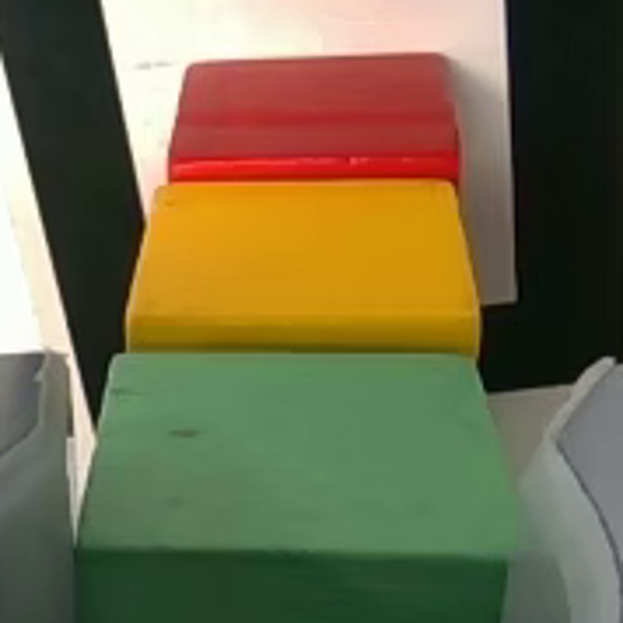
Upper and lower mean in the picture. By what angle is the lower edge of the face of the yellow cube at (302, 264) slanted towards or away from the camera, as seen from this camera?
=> 66 deg towards
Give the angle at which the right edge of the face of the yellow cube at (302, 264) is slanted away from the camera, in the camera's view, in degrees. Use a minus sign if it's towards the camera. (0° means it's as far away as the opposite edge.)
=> 0
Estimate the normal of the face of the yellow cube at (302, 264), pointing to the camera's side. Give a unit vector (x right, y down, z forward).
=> (0.01, -0.90, -0.43)
